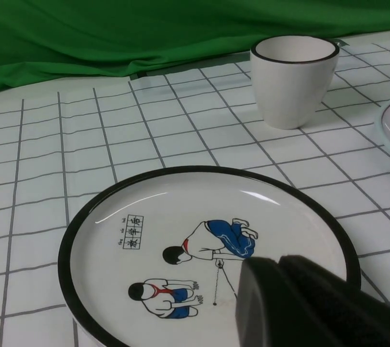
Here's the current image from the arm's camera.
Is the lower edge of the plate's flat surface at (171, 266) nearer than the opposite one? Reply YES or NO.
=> YES
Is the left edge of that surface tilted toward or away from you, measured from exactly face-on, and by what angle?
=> 0°
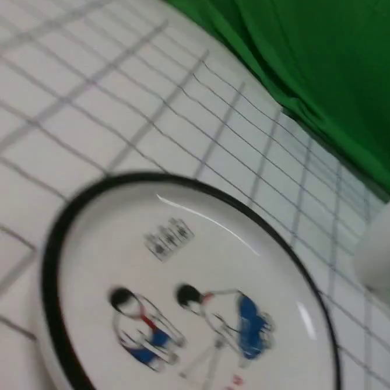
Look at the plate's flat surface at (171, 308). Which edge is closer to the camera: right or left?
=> left
